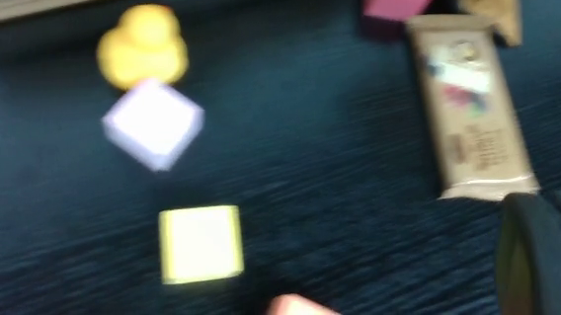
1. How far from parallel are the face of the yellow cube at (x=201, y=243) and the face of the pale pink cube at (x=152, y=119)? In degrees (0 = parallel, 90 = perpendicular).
6°
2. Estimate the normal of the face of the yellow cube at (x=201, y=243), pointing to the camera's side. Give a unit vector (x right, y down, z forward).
x=0.12, y=-0.21, z=-0.97
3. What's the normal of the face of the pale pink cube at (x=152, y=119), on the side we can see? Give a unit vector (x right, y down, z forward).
x=0.16, y=-0.30, z=-0.94
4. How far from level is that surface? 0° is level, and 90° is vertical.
2°
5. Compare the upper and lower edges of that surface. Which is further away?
upper
